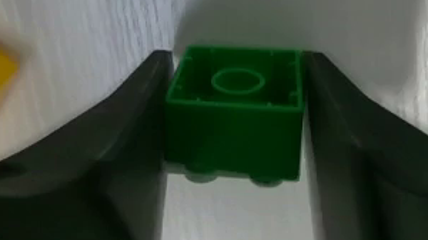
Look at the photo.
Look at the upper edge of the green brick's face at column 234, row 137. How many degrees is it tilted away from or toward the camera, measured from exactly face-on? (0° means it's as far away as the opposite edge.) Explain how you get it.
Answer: Normal (right, down, forward): (-0.12, 0.43, -0.89)
Result: 27° toward the camera
